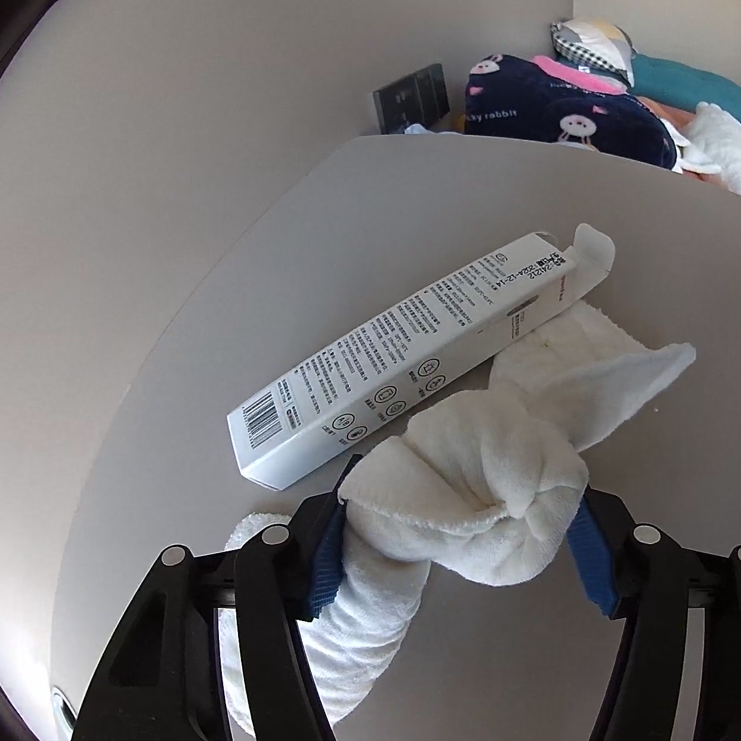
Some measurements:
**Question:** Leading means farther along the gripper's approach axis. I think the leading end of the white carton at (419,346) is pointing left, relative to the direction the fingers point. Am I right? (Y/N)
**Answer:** N

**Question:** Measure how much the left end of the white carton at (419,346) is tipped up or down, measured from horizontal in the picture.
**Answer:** Down by 32°.

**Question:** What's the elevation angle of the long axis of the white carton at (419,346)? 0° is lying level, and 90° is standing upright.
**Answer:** 6°.

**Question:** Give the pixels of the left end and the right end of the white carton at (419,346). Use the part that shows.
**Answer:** (237,466) and (609,237)

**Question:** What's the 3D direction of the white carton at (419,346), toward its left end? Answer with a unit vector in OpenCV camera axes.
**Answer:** (-0.85, 0.53, 0.06)

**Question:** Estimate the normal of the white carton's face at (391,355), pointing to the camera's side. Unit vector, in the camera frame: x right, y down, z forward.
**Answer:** (-0.33, -0.45, -0.83)

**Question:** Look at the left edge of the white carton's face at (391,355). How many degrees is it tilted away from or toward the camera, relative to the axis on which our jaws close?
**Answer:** Away from the camera by 7°.

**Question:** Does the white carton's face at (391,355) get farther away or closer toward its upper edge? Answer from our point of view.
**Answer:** Farther away.

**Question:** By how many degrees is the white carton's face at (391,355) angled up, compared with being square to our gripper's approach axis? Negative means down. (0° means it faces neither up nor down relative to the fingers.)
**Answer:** 41

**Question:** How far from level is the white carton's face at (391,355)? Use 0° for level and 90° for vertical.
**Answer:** 6°.

